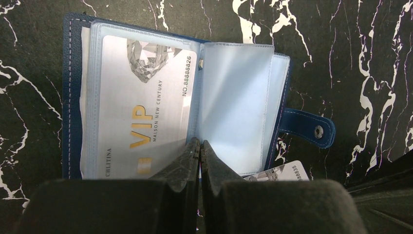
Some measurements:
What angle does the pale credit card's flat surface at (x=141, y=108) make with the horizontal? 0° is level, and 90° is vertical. 2 degrees
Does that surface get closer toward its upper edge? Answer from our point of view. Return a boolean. true
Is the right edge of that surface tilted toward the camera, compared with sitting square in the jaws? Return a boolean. false
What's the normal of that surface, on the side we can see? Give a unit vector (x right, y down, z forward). (0.36, 0.24, -0.90)
